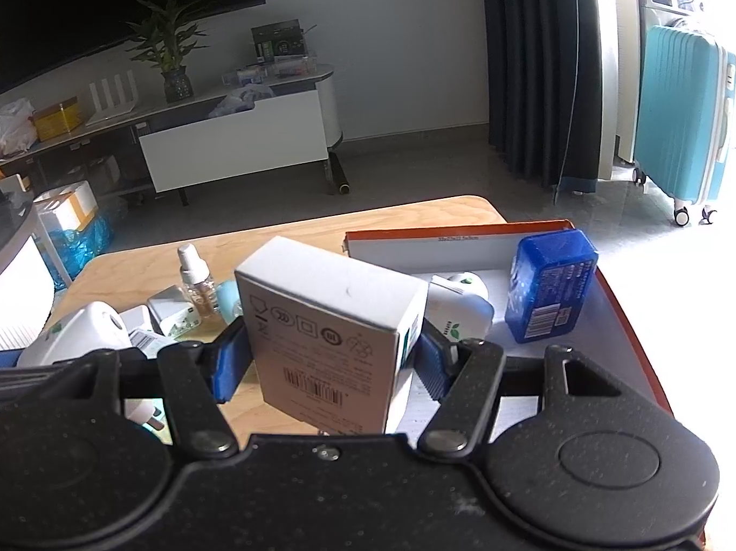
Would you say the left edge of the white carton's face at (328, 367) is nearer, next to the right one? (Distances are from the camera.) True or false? False.
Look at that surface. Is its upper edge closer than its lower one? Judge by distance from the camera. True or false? True.
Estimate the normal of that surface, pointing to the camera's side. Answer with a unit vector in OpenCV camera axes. x=-0.42, y=0.53, z=-0.74
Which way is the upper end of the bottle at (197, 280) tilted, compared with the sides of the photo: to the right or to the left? Left.
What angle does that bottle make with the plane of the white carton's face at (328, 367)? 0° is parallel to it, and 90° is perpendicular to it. 3°.
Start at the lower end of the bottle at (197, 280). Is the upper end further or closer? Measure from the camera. Closer.
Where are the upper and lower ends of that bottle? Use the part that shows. (183, 244) and (211, 314)
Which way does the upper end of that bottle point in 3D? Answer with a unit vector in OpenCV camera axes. x=-0.21, y=-0.87, z=-0.44
